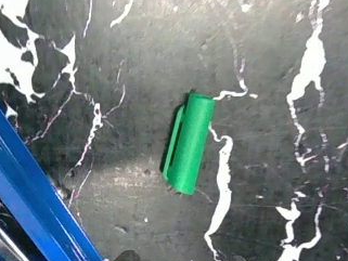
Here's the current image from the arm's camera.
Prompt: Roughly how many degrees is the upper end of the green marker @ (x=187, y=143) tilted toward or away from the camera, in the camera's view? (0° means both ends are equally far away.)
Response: toward by 13 degrees

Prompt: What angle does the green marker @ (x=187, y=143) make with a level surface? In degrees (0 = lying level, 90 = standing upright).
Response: 1 degree

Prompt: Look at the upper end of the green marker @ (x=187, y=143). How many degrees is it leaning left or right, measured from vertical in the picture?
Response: right by 16 degrees

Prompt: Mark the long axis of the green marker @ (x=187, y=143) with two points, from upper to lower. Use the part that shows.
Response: (x=201, y=94) and (x=173, y=190)

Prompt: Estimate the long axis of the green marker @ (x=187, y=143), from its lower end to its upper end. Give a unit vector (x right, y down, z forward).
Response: x=0.26, y=-0.94, z=-0.21

